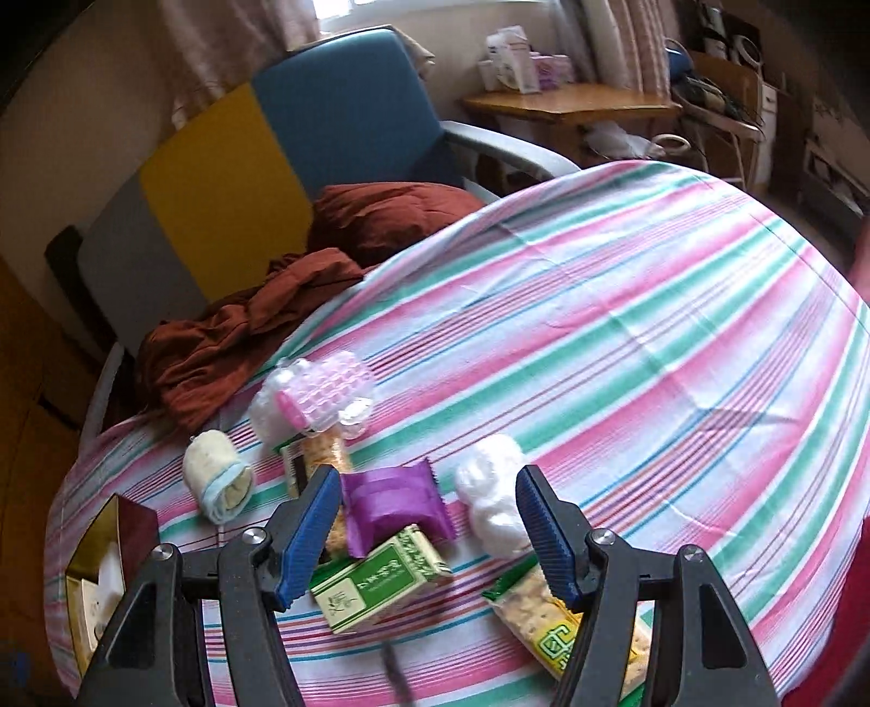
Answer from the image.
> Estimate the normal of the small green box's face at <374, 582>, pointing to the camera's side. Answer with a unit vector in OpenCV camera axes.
x=-0.25, y=-0.62, z=-0.75
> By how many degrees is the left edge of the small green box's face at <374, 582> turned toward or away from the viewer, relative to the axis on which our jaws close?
16° away
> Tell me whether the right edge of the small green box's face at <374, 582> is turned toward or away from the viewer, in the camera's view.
toward
